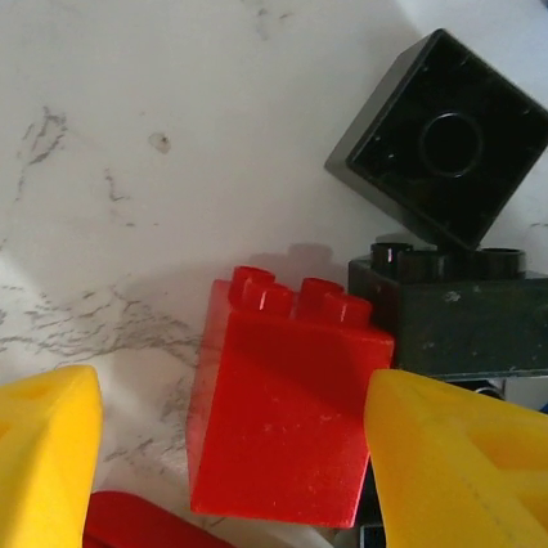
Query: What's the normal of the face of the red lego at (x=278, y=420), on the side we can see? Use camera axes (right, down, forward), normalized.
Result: [0.13, 0.17, -0.98]
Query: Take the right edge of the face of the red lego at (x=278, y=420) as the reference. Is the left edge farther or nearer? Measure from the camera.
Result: nearer
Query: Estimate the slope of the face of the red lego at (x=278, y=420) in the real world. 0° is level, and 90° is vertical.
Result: 1°
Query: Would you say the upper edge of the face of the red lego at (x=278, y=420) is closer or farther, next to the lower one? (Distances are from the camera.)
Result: closer
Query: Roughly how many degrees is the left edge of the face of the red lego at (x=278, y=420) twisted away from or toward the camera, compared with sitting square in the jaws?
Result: 3° toward
